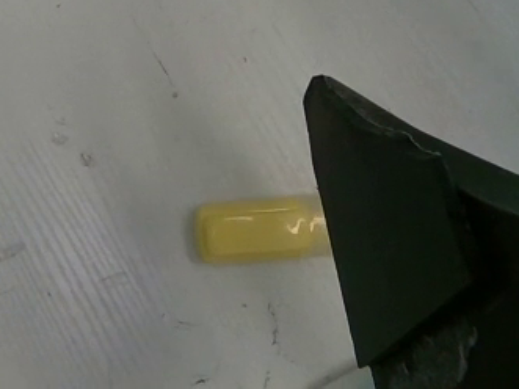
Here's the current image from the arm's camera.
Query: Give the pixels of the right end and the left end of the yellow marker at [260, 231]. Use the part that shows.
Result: [326, 224] and [195, 237]
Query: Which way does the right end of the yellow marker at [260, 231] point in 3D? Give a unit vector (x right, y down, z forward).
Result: (0.99, -0.11, 0.07)
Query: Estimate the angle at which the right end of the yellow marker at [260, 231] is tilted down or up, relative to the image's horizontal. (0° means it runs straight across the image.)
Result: 6° up
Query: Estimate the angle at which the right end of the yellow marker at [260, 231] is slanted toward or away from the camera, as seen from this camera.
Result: 4° away from the camera
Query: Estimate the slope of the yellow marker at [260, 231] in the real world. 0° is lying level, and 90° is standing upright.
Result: 2°
